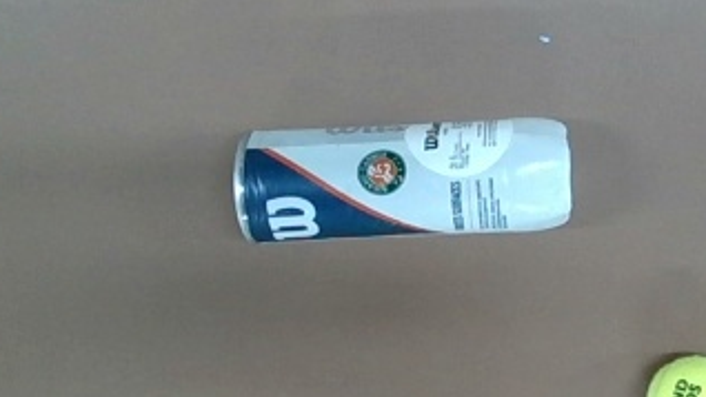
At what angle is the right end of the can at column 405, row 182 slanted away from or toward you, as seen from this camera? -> toward me by 6°
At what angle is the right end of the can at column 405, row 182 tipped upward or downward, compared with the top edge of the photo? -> upward by 3°
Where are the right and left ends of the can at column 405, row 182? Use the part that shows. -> column 568, row 174 and column 234, row 189
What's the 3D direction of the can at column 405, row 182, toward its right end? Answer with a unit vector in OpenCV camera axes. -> [0.99, -0.04, -0.15]
